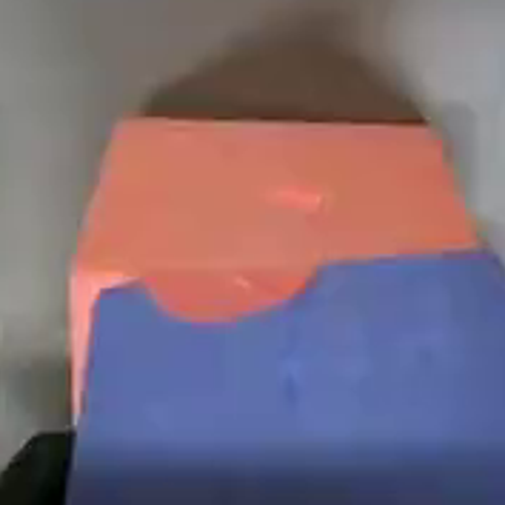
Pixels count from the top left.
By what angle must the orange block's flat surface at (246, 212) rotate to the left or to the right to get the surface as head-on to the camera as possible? turn it left by 2°
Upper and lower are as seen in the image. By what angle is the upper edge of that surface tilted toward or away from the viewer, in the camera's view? away by 66°
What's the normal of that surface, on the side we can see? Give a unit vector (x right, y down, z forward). [0.01, -0.90, -0.44]
